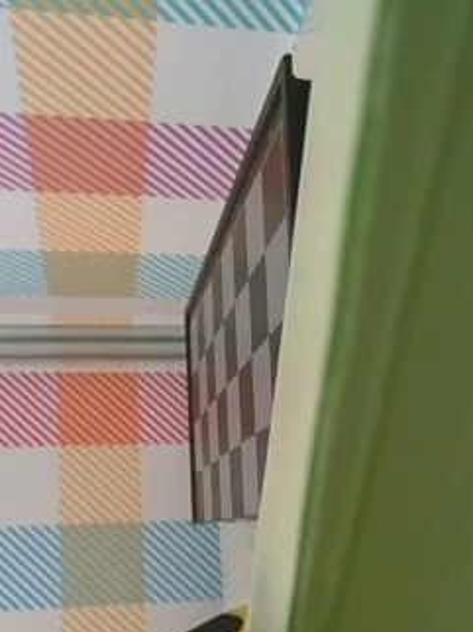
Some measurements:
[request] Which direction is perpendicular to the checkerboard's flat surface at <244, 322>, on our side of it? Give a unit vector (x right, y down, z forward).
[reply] [-0.98, 0.00, -0.19]
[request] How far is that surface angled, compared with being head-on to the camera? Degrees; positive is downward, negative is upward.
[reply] -1
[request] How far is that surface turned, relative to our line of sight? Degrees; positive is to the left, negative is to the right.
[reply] 79
